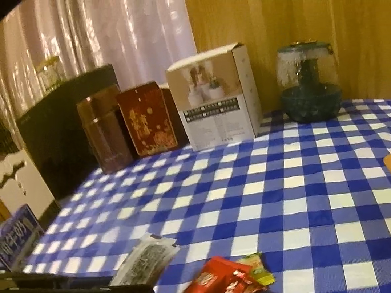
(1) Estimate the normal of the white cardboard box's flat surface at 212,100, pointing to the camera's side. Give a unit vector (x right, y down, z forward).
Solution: [-0.30, 0.42, -0.85]
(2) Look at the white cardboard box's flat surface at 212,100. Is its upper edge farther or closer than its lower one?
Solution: closer
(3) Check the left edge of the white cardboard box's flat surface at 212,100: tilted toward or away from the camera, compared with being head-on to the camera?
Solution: away from the camera
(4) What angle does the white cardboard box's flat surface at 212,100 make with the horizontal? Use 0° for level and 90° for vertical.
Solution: 90 deg
